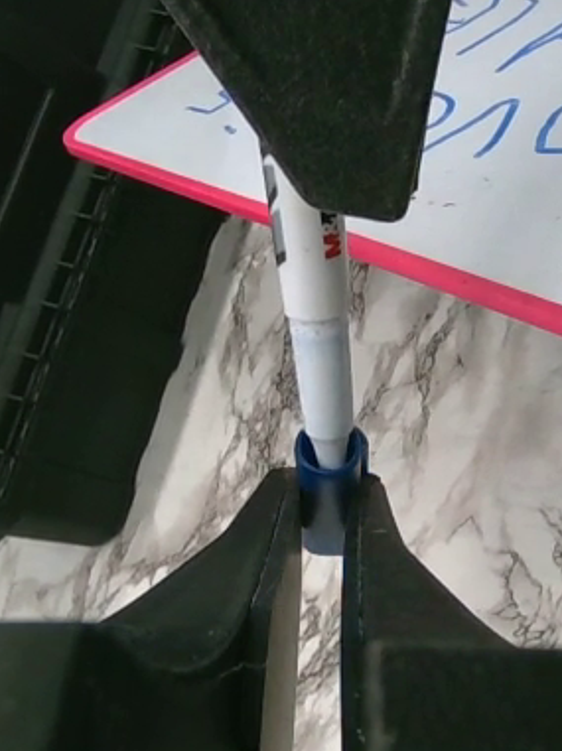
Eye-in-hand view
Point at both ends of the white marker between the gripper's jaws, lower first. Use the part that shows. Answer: (338, 467) and (291, 149)
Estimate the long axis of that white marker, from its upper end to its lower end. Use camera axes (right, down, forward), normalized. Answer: [0.15, 0.78, 0.60]
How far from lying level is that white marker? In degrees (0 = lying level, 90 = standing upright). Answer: 51°
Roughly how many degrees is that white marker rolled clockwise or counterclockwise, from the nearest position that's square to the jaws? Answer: counterclockwise by 5°
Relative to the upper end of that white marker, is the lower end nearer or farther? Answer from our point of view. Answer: farther
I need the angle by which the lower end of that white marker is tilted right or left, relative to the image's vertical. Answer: right by 8°
